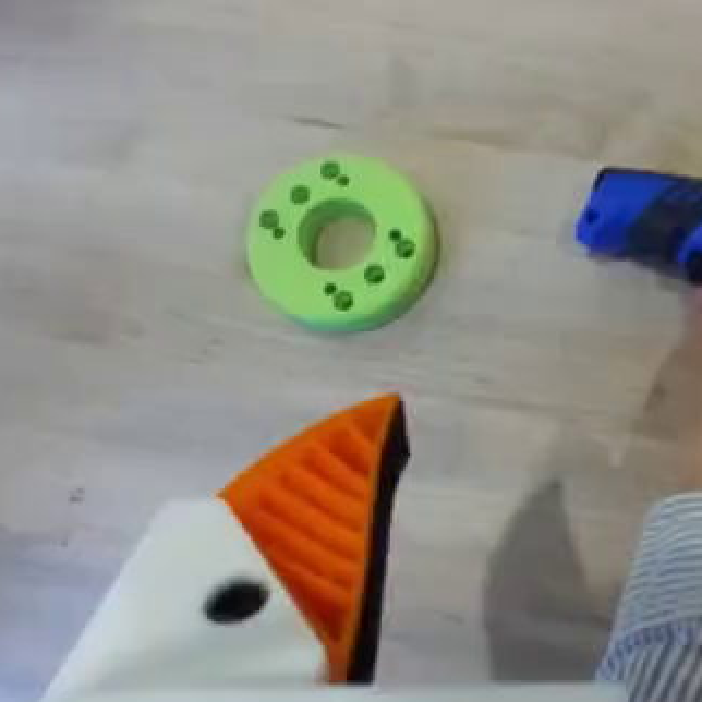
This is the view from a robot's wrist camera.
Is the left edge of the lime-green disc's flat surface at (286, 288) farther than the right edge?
Yes
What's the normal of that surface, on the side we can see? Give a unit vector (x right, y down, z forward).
(-0.14, 0.01, -0.99)
